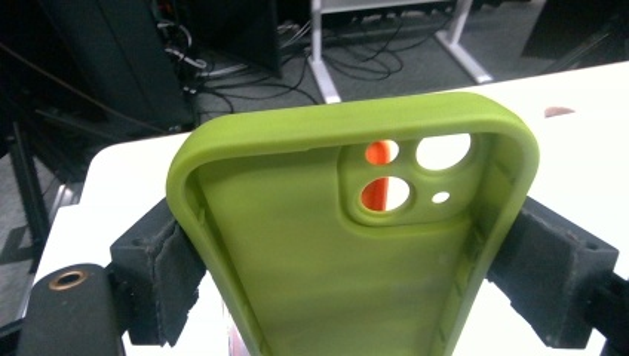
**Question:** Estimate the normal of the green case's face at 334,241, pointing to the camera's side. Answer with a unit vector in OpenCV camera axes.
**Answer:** [0.05, 0.54, -0.84]

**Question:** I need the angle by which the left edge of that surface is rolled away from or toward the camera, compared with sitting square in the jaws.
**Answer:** 3° toward the camera

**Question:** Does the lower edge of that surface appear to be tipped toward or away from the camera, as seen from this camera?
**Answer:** away from the camera

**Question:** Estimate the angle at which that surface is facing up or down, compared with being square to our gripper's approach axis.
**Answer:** 15° down

